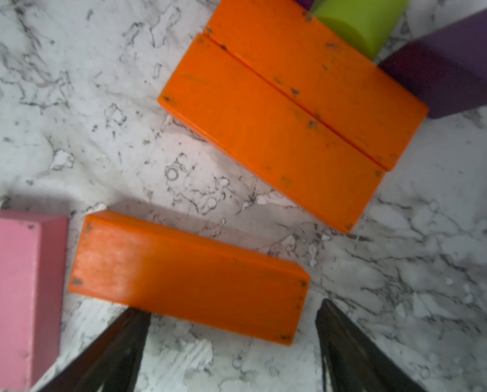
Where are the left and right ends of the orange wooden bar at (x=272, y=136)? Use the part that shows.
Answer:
(x=176, y=61) and (x=367, y=210)
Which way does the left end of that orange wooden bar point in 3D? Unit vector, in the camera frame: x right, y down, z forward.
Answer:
[-0.82, -0.57, -0.11]
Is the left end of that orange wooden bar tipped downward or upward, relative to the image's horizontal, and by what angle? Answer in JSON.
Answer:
{"direction": "up", "degrees": 38}
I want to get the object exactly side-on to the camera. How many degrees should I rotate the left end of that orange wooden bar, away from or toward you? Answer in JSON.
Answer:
{"turn": "away", "degrees": 5}
